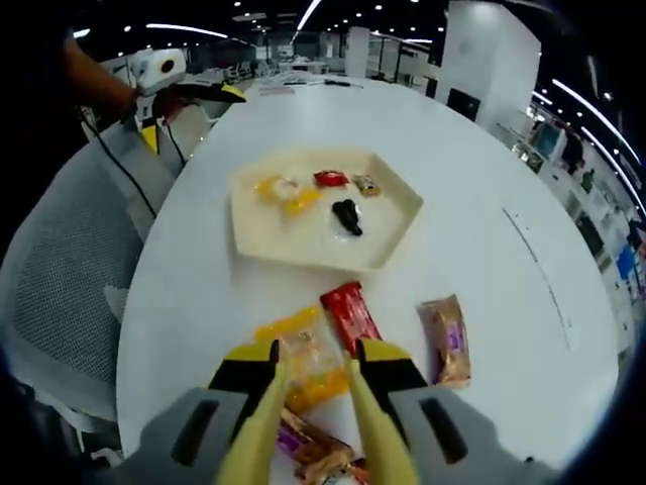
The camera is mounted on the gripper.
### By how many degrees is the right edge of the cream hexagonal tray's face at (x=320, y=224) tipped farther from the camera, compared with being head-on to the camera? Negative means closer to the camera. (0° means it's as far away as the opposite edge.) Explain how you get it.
Normal (right, down, forward): (0.04, -0.62, -0.79)
Result: 2

